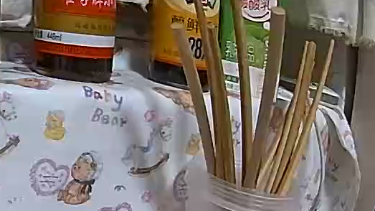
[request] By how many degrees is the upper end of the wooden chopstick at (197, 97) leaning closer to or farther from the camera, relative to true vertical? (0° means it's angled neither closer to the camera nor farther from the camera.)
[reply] 26° closer to the camera
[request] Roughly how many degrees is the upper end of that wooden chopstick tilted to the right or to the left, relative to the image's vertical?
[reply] 13° to the left
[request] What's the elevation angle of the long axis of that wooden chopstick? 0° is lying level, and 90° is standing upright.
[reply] 58°
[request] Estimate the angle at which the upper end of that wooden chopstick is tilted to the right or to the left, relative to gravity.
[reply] 21° to the left
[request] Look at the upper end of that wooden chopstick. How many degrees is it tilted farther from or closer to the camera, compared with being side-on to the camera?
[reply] 32° closer to the camera
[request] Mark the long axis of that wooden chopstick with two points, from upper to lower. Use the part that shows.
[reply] (176, 21) and (212, 175)
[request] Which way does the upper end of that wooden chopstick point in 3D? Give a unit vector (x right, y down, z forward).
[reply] (-0.21, -0.83, -0.52)
